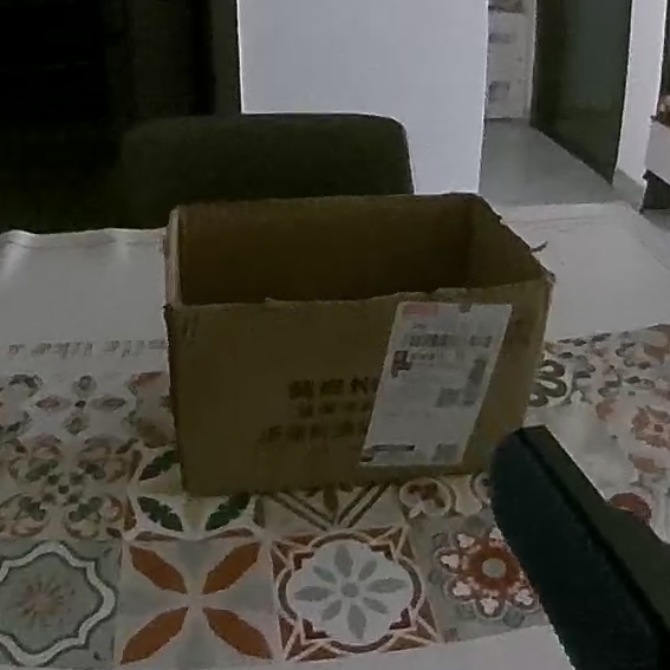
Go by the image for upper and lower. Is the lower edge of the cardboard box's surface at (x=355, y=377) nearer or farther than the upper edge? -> farther
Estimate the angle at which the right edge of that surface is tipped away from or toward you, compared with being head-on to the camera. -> away by 14 degrees
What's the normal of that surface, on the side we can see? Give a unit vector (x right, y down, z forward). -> x=0.17, y=0.55, z=-0.82
